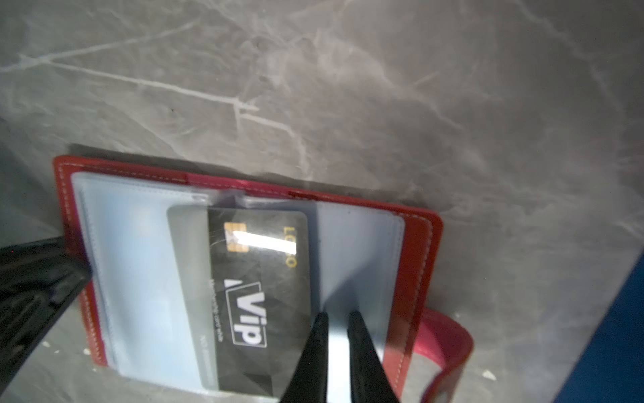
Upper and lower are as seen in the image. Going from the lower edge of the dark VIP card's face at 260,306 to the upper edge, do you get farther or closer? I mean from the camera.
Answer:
Closer
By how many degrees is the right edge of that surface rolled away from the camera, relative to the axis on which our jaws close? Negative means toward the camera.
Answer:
-6
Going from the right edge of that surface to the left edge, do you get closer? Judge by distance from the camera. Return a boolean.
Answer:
False
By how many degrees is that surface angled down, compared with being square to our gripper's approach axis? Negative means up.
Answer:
-12
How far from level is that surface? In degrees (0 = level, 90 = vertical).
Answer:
1°
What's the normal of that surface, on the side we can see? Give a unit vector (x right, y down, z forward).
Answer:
[-0.15, 0.27, -0.95]
